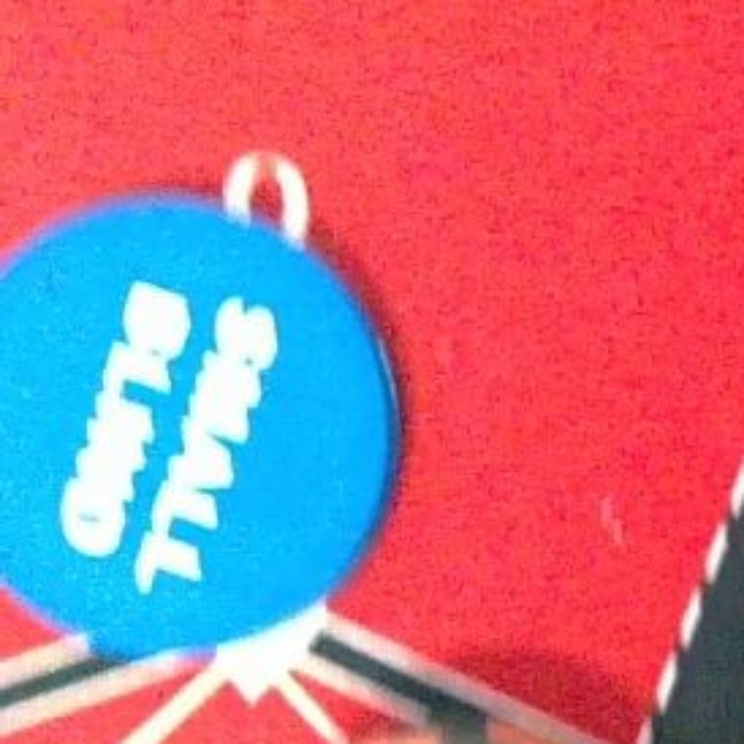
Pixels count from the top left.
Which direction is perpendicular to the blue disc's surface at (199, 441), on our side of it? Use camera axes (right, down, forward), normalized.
[-0.42, -0.11, -0.90]
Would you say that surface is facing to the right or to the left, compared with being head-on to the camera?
Left.
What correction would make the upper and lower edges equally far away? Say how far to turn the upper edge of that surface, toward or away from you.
Turn it toward me by 3°.
